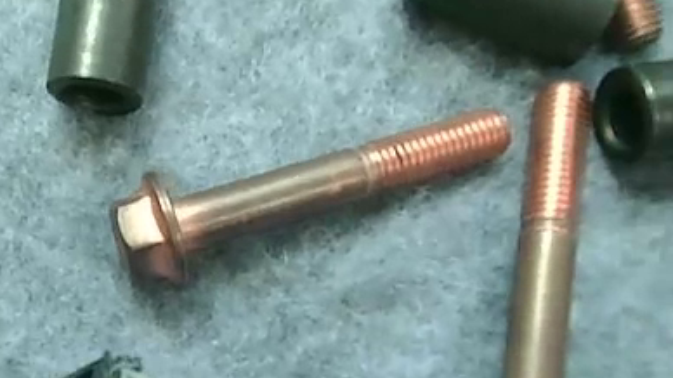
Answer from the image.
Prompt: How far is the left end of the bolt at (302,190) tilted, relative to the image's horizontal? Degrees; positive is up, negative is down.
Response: -17

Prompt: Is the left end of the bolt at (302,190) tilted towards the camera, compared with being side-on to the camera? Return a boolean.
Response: true

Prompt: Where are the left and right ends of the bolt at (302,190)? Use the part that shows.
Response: (116,245) and (510,128)

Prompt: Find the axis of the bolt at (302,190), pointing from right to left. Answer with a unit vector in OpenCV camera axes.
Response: (-0.88, 0.26, -0.40)

